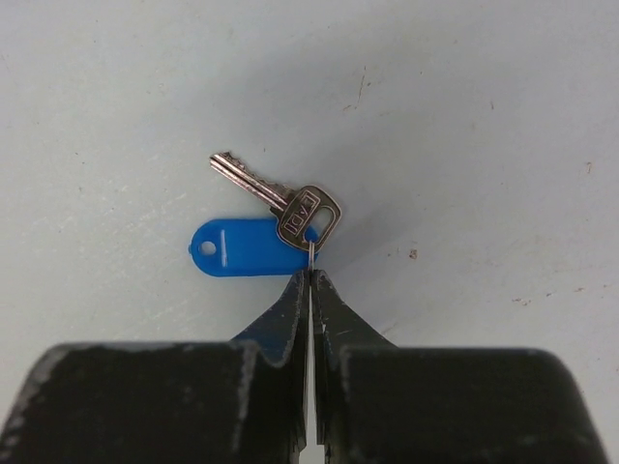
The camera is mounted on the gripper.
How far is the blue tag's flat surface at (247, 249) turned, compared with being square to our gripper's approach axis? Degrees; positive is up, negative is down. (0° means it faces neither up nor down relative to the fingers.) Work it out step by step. Normal (right, down, forward): x=0.16, y=0.14, z=-0.98
Fingers: x=0.01, y=-0.77, z=0.64
Result: 43
